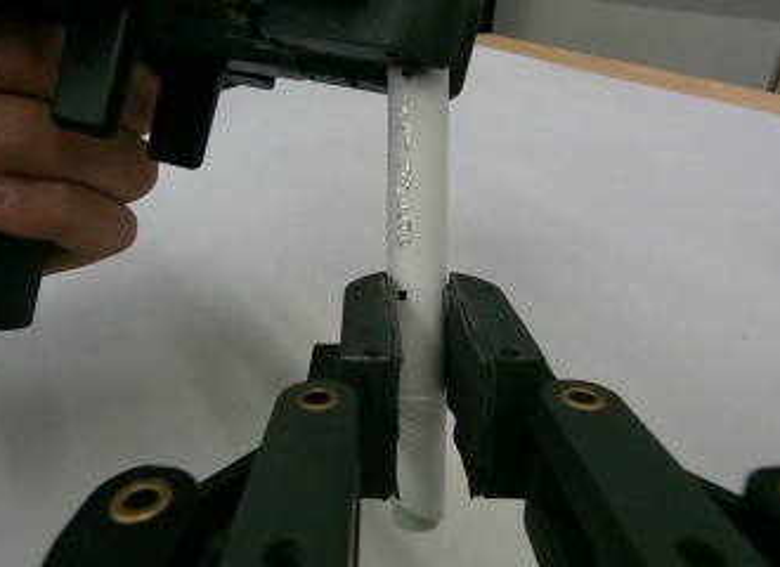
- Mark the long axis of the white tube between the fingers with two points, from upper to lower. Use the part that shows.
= (418, 68) and (423, 528)
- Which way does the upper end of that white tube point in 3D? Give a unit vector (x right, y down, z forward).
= (-0.01, -1.00, 0.08)
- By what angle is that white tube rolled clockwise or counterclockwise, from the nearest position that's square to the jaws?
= 1° CCW
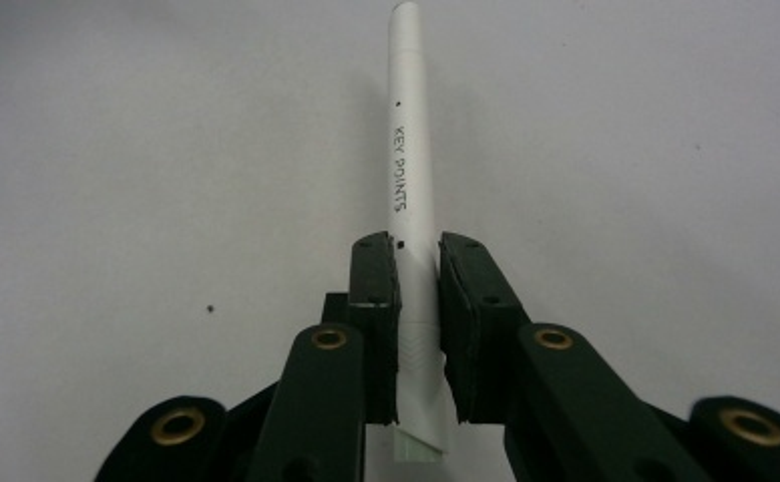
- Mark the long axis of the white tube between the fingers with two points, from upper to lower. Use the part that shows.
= (404, 2) and (424, 460)
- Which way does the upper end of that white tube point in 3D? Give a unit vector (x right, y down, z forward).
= (-0.01, -0.89, 0.45)
